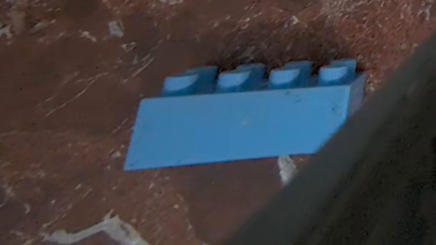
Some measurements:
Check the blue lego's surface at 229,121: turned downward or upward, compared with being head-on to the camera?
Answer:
down
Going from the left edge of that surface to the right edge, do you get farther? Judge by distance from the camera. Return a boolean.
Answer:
false
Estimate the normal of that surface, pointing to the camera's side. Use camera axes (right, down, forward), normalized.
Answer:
x=-0.31, y=0.14, z=-0.94
